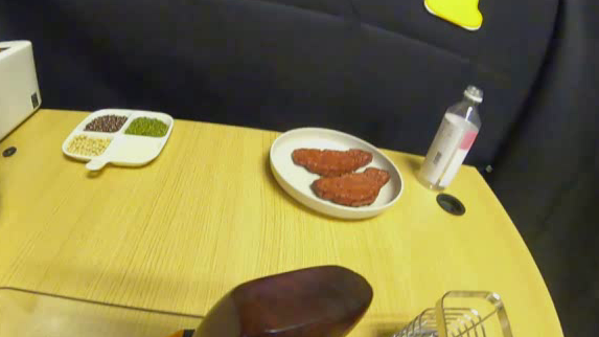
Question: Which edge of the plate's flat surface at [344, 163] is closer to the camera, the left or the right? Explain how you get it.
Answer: Normal (right, down, forward): x=0.20, y=-0.80, z=-0.57
Result: Left

